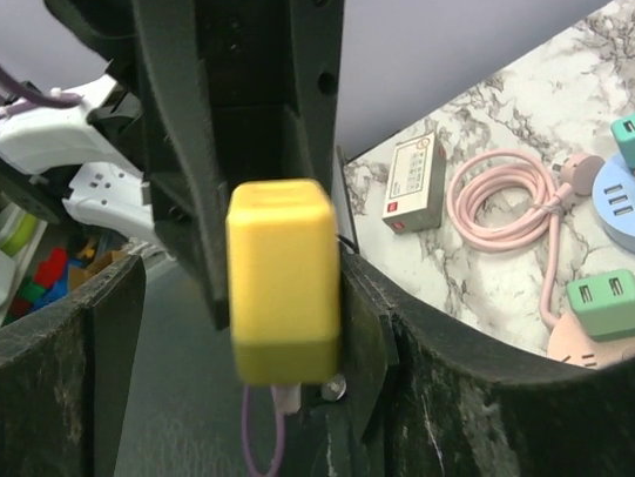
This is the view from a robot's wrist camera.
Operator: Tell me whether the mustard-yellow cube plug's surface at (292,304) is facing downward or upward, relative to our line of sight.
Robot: Downward.
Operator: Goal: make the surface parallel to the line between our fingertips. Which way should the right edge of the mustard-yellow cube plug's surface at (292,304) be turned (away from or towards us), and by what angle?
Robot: Turn it 8° away from us.
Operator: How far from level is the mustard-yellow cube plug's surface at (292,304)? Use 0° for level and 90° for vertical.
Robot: 63°.
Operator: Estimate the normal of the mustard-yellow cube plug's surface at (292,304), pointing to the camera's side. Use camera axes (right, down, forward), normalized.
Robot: x=-0.02, y=0.24, z=-0.97
